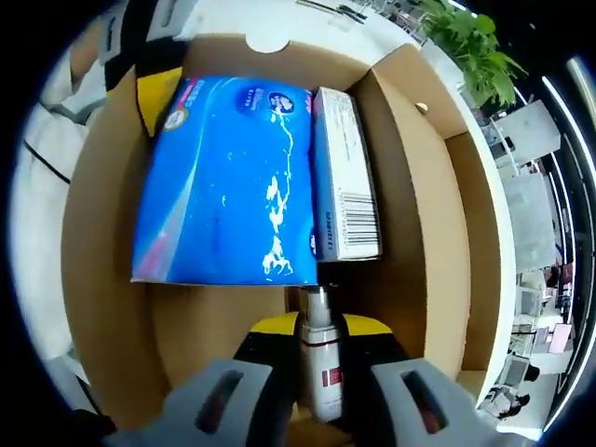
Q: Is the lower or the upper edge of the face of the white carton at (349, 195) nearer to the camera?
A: the lower edge
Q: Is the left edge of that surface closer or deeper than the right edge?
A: closer
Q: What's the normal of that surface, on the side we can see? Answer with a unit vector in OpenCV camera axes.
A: (0.24, -0.22, -0.95)
